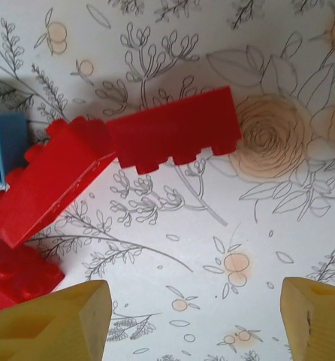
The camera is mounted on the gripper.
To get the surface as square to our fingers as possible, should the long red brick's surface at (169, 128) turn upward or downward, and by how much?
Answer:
Turn it 8 degrees down
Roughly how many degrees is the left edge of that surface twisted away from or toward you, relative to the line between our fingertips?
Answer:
7 degrees away
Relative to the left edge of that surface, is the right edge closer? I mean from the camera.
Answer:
Yes
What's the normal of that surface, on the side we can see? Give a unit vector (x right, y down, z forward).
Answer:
[-0.20, 0.29, -0.93]
